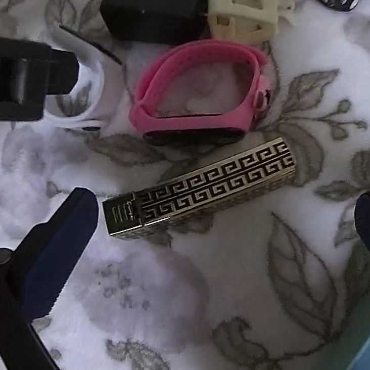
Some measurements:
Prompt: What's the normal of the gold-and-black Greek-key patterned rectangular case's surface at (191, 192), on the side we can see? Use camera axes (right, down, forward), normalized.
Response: x=-0.22, y=-0.23, z=-0.95

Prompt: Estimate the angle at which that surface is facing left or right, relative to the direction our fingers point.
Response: Left by 9 degrees

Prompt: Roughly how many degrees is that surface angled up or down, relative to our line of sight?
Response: Up by 12 degrees

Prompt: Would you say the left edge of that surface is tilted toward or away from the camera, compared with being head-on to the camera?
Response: Away

